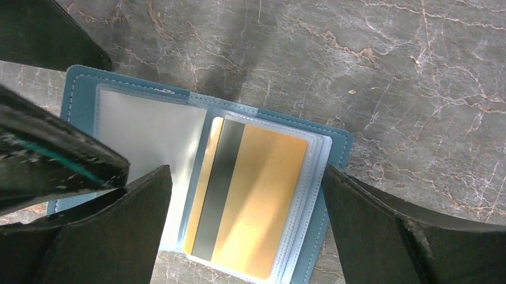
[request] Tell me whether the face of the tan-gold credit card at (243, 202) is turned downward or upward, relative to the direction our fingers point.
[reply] up
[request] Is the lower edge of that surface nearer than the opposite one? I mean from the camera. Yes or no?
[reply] no
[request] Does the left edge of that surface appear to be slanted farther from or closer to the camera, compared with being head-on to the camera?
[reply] farther
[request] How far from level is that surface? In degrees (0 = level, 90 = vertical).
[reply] 1 degree
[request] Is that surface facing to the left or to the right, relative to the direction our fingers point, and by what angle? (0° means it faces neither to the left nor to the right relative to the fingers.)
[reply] left by 12 degrees
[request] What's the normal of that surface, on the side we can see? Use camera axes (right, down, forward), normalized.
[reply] [-0.14, 0.11, -0.98]
